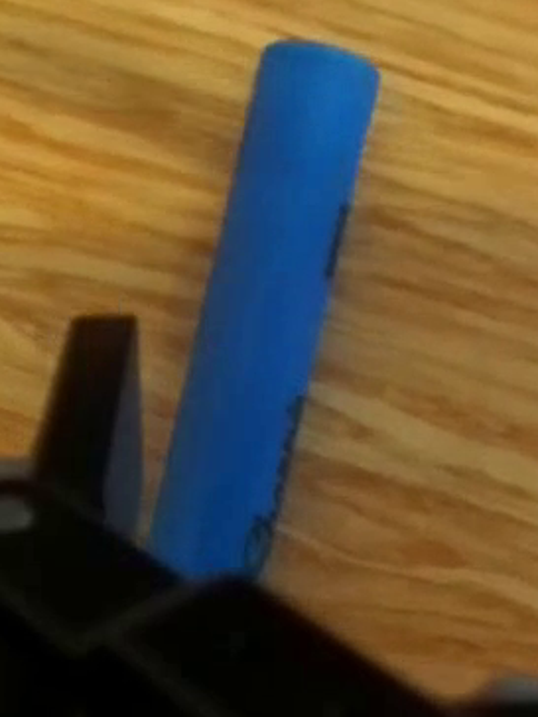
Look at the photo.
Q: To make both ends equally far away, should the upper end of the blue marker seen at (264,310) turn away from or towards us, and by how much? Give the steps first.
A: Ends: upper (326,46); lower (202,579)
Axis, lower to upper (right, down, forward): x=0.22, y=-0.97, z=0.11
Result: turn it towards us by 8 deg
